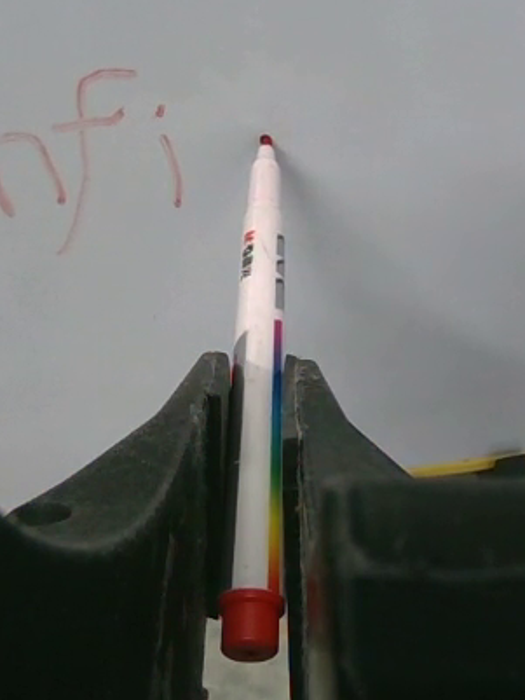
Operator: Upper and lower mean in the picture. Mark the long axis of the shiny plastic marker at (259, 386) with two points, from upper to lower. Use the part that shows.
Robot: (265, 135) and (253, 660)
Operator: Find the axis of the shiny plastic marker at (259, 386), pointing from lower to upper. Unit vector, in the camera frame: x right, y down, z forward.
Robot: (0.01, -0.68, 0.73)
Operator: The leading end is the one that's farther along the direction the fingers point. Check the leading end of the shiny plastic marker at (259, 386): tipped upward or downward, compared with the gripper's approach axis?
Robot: downward
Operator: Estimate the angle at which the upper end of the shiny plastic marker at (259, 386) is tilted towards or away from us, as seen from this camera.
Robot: away from us by 51 degrees
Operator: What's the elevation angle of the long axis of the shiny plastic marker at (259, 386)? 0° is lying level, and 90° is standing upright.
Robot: 35 degrees
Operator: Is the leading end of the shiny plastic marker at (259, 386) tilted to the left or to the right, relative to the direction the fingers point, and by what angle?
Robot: to the left by 1 degree
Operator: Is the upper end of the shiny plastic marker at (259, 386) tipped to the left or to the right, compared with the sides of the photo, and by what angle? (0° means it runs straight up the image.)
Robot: to the right by 1 degree
